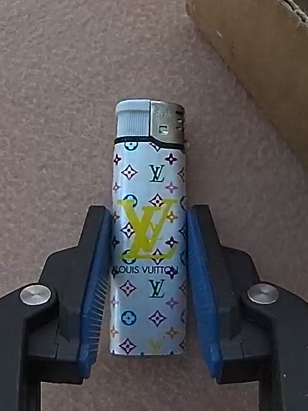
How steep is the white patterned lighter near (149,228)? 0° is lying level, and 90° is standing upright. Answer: 5 deg.
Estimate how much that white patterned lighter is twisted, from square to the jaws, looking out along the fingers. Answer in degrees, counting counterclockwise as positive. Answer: 1
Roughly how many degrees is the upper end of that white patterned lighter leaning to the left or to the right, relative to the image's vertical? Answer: 0 deg.
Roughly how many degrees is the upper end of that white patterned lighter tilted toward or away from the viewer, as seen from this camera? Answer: 3 deg away.
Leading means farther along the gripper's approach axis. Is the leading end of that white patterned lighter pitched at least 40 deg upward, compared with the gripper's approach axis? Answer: Yes.
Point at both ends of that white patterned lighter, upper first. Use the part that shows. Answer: (148,99) and (150,356)
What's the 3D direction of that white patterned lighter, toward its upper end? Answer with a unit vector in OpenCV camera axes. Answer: x=-0.01, y=-1.00, z=0.10
